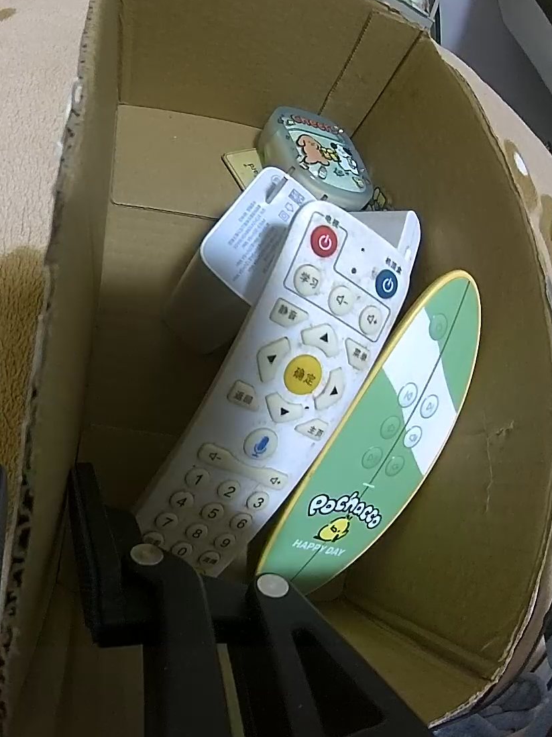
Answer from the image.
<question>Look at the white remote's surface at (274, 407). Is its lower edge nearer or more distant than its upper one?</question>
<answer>More distant</answer>
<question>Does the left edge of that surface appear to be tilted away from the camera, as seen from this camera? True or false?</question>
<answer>False</answer>
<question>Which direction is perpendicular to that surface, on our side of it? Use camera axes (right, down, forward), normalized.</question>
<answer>[0.30, 0.35, -0.89]</answer>
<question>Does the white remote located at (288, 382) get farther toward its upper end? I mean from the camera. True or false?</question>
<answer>False</answer>
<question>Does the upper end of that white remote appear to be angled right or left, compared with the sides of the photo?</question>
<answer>Right</answer>
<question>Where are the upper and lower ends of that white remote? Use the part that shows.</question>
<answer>(375, 191) and (166, 555)</answer>
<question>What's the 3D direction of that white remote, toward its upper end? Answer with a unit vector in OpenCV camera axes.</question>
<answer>[0.51, -0.85, -0.15]</answer>
